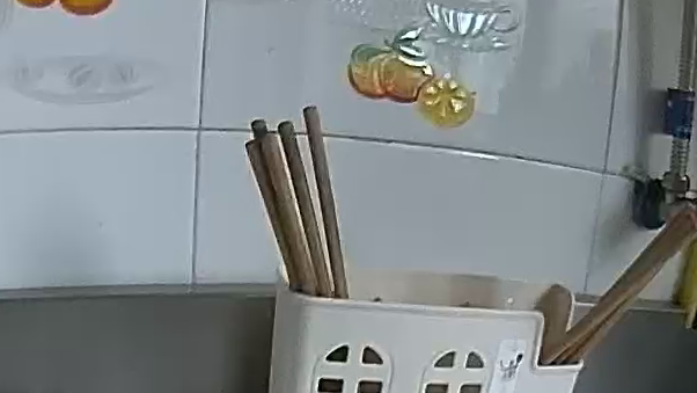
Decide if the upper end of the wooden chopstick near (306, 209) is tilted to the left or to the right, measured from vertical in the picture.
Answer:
Left.
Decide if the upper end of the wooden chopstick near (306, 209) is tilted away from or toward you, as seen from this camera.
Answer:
Toward.
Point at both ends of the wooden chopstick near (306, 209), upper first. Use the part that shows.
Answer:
(284, 121) and (328, 297)
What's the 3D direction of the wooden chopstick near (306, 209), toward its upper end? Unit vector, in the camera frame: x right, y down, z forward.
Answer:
x=-0.17, y=-0.85, z=-0.50
